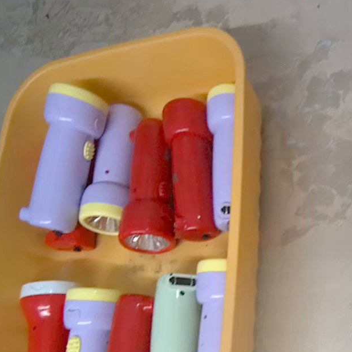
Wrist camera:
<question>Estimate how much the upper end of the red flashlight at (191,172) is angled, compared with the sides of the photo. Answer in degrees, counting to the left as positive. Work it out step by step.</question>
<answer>Ends: upper (186,98); lower (195,241)
Result: 3</answer>
